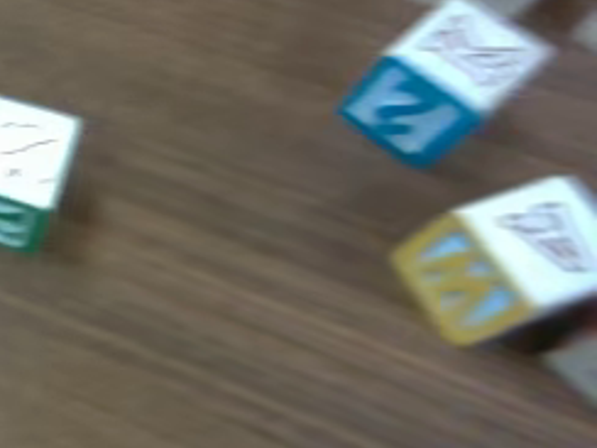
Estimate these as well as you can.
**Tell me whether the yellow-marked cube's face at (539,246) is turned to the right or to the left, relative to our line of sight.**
To the right

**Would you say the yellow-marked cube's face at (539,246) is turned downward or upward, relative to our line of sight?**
Upward

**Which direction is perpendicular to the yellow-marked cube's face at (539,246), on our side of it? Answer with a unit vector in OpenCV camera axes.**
x=0.41, y=-0.43, z=-0.80

